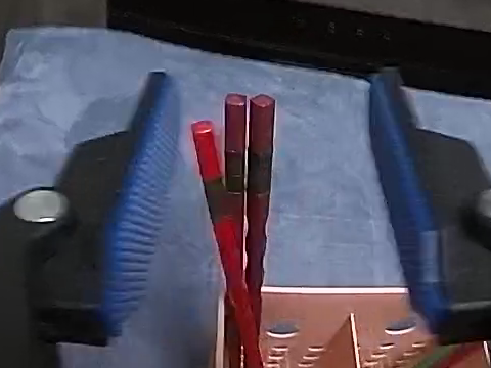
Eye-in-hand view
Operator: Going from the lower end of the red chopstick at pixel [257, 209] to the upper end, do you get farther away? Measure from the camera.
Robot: No
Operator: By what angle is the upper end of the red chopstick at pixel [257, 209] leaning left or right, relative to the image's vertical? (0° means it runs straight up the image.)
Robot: 3° right
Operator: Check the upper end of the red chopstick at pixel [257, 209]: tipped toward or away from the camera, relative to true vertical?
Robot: Away
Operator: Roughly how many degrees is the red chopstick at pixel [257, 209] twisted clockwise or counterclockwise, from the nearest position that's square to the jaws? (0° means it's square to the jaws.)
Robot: 2° clockwise
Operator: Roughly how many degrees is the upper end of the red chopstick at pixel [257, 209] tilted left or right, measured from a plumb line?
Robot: 11° left
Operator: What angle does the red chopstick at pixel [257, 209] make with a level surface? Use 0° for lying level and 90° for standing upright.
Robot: 69°
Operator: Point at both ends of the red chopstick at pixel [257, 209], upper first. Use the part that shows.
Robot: [262, 95] and [252, 323]
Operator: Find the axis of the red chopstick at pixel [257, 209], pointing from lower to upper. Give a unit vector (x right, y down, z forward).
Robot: (0.03, -0.80, -0.60)
